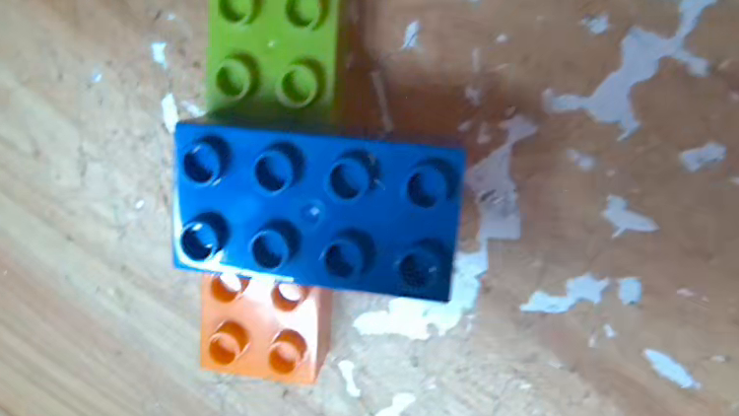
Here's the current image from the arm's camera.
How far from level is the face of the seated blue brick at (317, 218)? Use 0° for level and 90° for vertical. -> 2 degrees.
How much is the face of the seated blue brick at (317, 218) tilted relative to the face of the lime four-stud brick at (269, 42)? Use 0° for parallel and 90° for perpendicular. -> 3 degrees.
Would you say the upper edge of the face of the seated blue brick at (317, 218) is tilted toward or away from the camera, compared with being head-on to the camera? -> Toward.
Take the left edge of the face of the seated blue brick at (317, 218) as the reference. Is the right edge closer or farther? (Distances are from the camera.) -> Closer.
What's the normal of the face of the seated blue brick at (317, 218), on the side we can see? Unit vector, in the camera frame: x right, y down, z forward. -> (-0.15, 0.16, -0.98)
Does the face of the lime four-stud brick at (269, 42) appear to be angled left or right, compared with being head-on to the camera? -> Left.
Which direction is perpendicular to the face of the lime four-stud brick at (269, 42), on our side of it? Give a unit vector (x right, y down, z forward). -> (-0.11, 0.20, -0.97)
